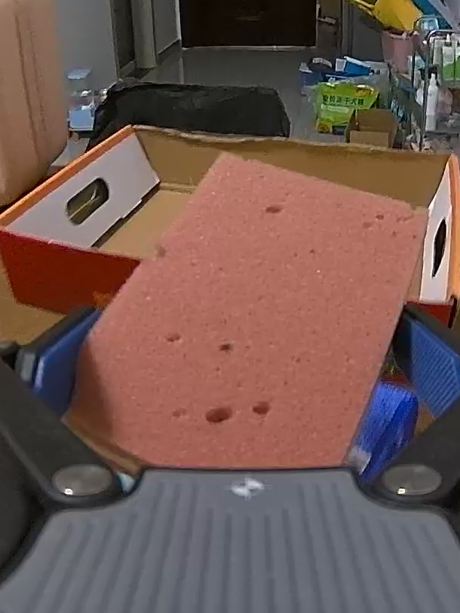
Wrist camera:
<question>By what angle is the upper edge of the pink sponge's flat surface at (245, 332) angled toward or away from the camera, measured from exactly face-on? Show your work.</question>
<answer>Normal (right, down, forward): (-0.06, -0.57, -0.82)
Result: 32° away from the camera</answer>
